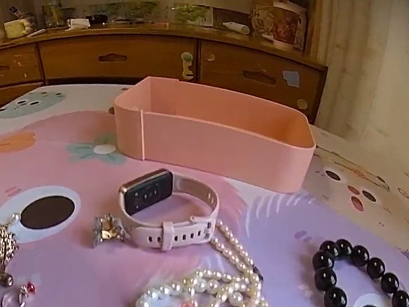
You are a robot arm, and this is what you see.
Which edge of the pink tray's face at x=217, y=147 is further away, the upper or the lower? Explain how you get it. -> Normal (right, down, forward): x=-0.18, y=0.44, z=-0.88
Result: lower
